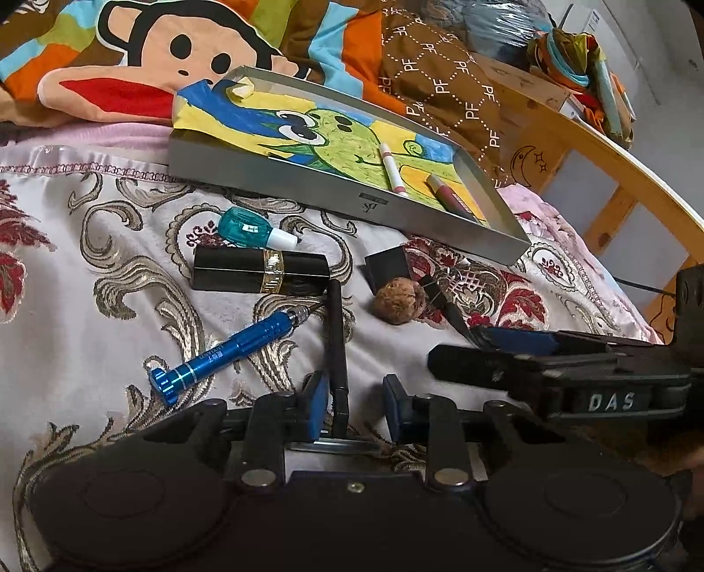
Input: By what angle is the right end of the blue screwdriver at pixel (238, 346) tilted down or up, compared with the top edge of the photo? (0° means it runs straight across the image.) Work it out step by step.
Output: Ends: right (323, 300); left (155, 393)
Result: 29 degrees up
